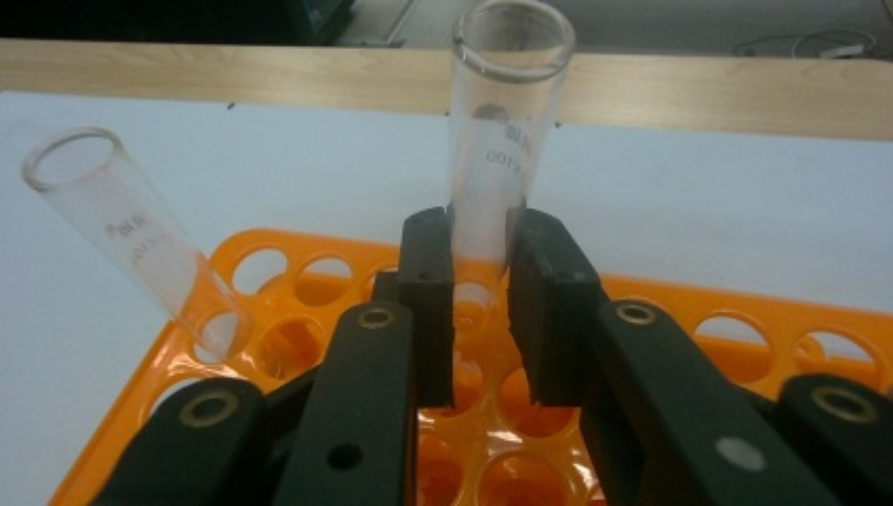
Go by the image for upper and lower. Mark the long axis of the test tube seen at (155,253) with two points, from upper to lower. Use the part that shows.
(47,141) and (243,347)

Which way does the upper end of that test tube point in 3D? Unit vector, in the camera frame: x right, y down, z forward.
[-0.02, -0.57, -0.82]

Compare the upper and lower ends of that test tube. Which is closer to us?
Upper.

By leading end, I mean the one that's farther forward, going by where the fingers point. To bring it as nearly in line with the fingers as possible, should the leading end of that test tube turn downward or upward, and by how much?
Turn it 52° up.

